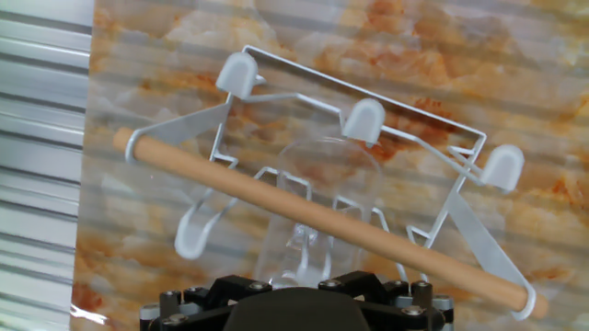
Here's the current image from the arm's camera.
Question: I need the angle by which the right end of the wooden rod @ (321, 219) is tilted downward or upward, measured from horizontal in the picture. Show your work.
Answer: Ends: right (526, 301); left (135, 145)
Result: Down by 22°.

